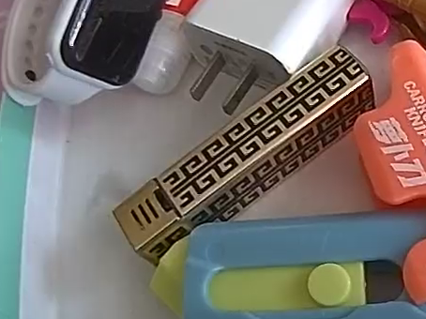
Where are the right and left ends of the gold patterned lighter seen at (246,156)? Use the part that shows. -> (367,71) and (127,242)
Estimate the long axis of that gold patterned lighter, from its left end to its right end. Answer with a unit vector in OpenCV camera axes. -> [0.82, -0.57, 0.03]
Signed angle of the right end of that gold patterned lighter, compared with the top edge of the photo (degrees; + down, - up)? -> -35
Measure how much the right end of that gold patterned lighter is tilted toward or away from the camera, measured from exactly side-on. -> 5° away
